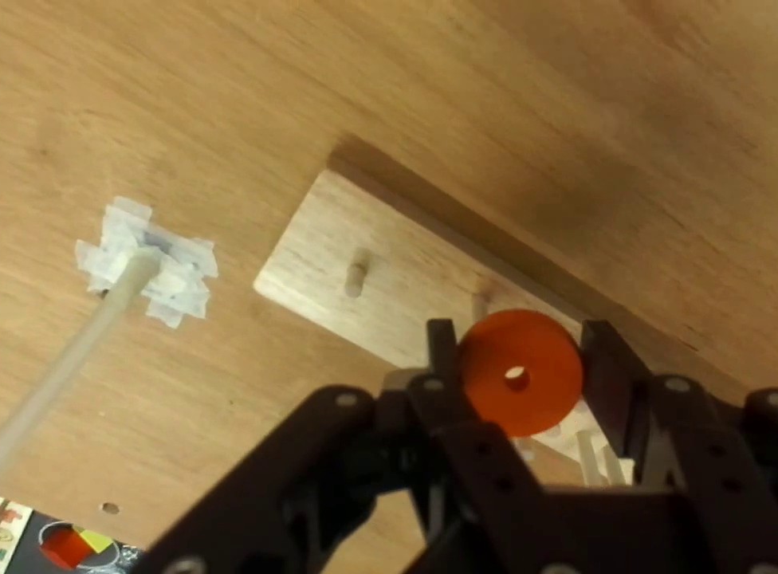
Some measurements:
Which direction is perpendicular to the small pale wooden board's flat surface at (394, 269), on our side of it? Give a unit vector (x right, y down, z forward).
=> (-0.08, 0.54, -0.84)
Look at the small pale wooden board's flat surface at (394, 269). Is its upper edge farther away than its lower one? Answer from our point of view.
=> No.
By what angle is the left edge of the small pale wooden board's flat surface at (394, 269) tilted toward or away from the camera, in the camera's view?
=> 5° away.
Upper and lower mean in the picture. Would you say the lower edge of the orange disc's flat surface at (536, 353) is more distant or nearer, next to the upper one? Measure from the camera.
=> More distant.
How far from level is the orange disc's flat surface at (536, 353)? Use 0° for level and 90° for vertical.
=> 28°.
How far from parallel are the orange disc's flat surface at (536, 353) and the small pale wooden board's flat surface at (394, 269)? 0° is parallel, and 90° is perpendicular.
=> 28°.
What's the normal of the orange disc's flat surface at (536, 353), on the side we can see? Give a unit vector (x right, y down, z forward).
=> (-0.06, 0.08, -1.00)
